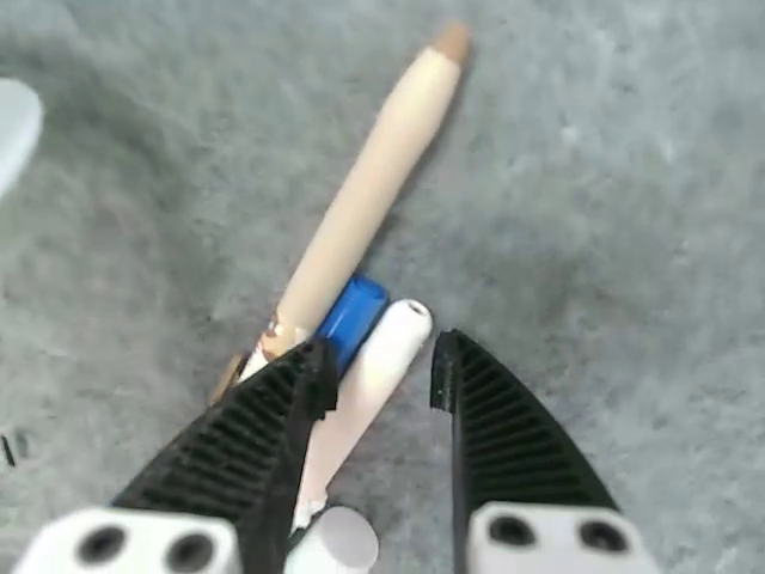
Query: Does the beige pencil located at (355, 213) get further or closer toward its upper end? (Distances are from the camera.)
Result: closer
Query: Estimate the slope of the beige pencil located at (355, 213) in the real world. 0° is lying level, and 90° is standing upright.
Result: 1°
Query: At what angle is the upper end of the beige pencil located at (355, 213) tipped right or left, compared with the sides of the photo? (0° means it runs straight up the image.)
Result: 30° right
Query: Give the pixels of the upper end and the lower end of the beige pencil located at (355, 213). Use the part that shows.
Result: (463, 25) and (254, 387)
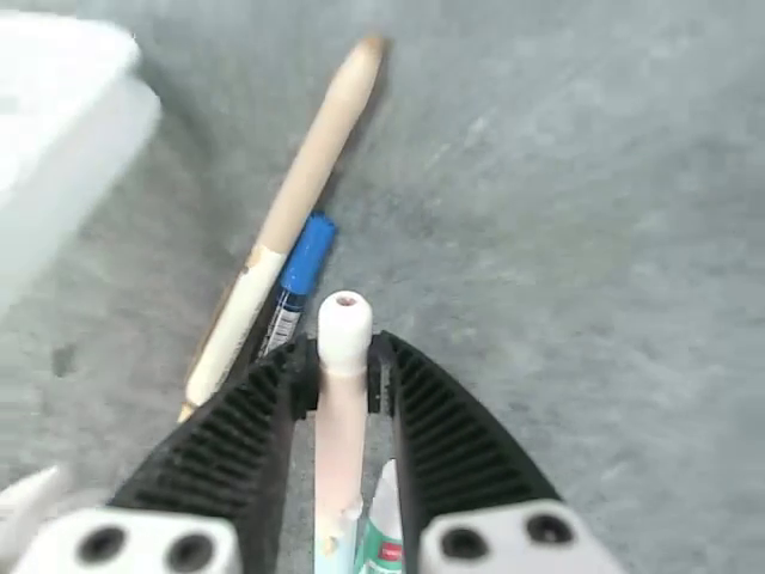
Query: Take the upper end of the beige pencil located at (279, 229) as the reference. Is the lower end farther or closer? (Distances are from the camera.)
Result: farther
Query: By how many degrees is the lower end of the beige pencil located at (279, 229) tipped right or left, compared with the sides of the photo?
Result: 27° left
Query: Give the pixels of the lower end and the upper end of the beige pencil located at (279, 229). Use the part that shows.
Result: (181, 422) and (377, 35)
